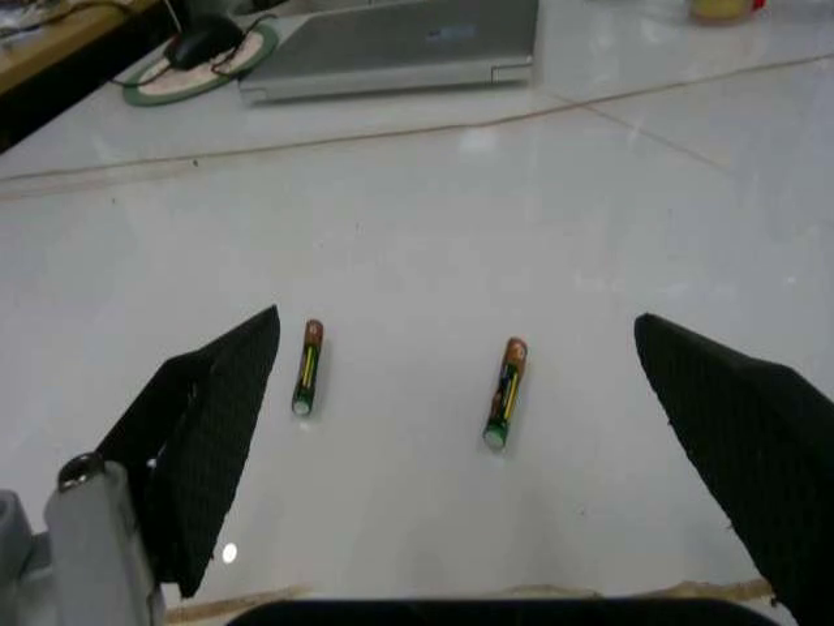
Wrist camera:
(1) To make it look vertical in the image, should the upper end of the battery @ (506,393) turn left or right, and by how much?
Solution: turn it 15 deg left
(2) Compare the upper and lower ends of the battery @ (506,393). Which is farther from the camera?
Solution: upper
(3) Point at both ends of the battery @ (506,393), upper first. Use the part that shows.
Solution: (520,339) and (491,449)
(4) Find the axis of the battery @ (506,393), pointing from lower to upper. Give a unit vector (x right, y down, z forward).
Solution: [0.40, -0.70, 0.59]
